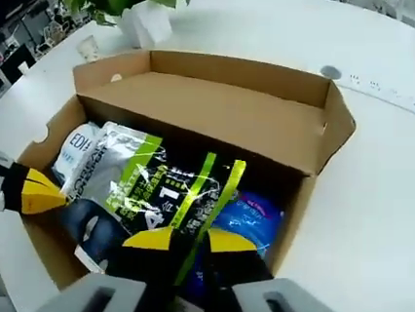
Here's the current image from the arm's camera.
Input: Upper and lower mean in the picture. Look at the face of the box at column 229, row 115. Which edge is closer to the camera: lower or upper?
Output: Lower
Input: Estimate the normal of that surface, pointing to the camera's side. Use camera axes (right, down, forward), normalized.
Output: x=0.06, y=-0.83, z=-0.55
